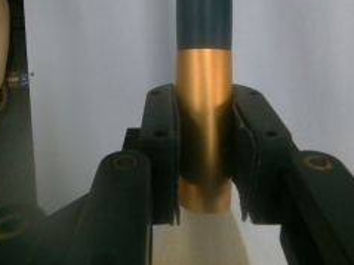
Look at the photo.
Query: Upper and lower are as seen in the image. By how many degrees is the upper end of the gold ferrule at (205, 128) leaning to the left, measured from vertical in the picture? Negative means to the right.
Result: 0
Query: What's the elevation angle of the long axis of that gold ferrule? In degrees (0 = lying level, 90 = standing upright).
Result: 13 degrees
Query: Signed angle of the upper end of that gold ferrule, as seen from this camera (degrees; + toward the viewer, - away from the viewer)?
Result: 14
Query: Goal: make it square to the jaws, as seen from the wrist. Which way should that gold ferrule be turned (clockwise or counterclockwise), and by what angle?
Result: Turn it CW by 1 degree
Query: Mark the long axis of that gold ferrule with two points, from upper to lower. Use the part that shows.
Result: (205, 49) and (205, 212)
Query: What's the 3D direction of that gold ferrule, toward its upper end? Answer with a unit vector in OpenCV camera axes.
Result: (-0.01, -0.97, -0.24)
